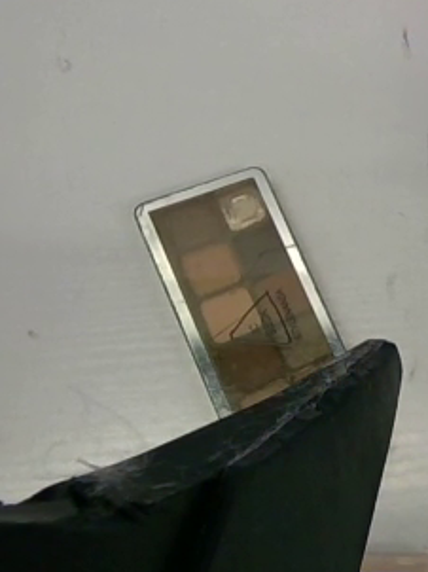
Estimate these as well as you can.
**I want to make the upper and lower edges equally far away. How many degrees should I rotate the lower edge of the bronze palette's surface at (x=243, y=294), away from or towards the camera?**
turn it away from the camera by 17°

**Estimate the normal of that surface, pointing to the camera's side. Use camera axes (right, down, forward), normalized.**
[-0.17, -0.29, -0.94]

